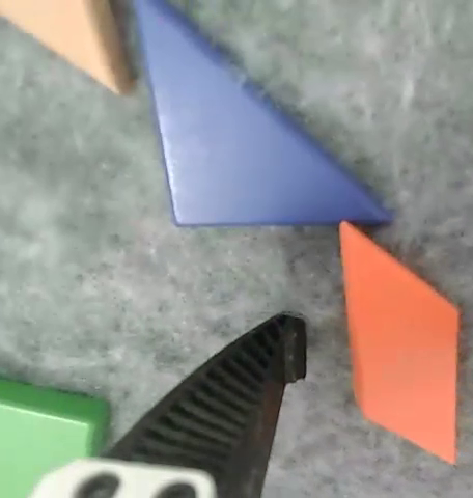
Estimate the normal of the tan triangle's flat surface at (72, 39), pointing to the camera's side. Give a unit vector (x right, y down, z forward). (-0.26, 0.37, -0.89)
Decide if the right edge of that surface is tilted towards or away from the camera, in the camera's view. towards the camera
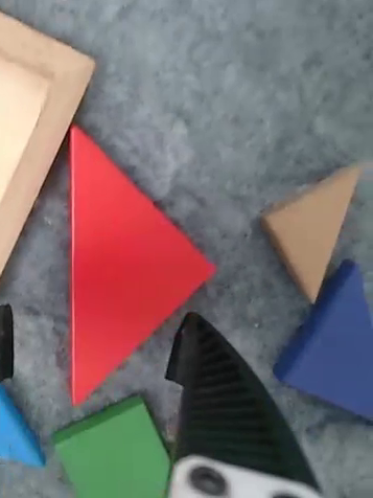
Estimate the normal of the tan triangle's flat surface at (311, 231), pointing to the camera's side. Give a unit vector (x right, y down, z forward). (0.24, 0.13, -0.96)
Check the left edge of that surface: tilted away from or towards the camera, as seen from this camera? towards the camera
